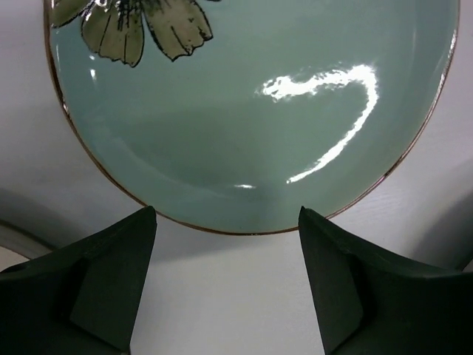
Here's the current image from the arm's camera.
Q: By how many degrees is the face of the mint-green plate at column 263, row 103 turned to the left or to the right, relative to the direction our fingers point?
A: 6° to the right
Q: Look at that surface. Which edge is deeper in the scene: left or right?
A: The right edge
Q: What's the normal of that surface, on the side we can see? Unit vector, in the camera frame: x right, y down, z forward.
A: [0.09, 0.34, -0.94]
